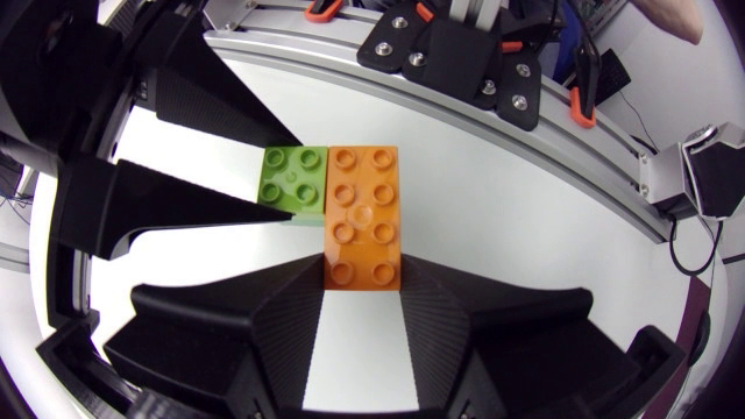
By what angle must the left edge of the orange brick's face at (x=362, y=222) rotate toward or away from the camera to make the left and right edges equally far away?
Turn it toward the camera by 2 degrees
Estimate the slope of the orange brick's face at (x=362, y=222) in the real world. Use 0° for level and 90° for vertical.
2 degrees
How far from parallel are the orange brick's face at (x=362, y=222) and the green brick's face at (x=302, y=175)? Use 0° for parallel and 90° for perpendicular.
0 degrees
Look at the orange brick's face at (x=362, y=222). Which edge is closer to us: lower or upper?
The lower edge
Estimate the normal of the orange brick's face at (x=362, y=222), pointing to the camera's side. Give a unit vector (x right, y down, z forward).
[0.01, -0.21, -0.98]
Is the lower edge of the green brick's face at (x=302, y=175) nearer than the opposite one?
Yep
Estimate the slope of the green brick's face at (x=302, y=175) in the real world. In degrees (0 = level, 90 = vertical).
2 degrees
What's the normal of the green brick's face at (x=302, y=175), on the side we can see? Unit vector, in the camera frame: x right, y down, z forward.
[0.00, -0.21, -0.98]
